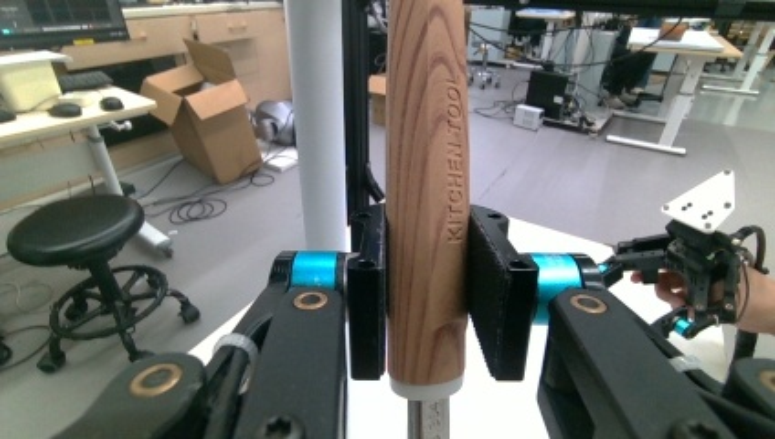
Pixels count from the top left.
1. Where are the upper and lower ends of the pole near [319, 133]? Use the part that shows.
[313, 0] and [325, 251]
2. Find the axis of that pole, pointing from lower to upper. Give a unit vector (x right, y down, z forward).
[0.04, -0.86, -0.51]
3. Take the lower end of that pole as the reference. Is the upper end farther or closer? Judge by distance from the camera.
Closer
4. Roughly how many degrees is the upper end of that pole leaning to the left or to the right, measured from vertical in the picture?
To the left by 3°
